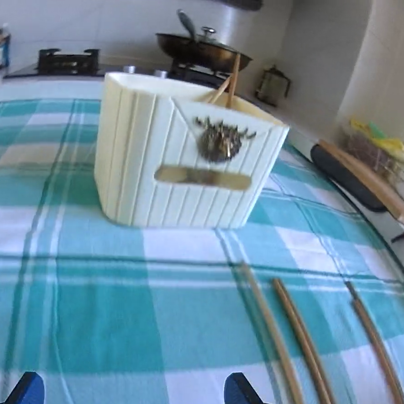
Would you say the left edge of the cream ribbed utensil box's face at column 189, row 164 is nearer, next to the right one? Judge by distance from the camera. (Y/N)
Y
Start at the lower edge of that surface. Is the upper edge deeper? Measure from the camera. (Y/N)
N
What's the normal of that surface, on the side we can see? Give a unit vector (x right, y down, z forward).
[0.36, 0.57, -0.74]
